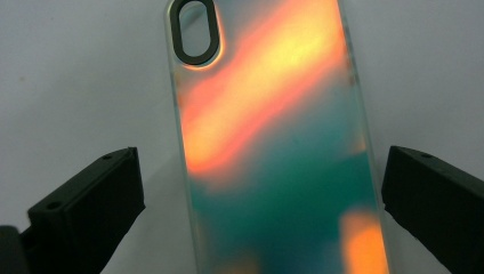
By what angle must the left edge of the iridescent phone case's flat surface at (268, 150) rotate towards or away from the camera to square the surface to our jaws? Turn it 7 deg towards the camera
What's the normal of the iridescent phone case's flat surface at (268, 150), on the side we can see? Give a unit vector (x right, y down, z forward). [-0.12, -0.07, -0.99]
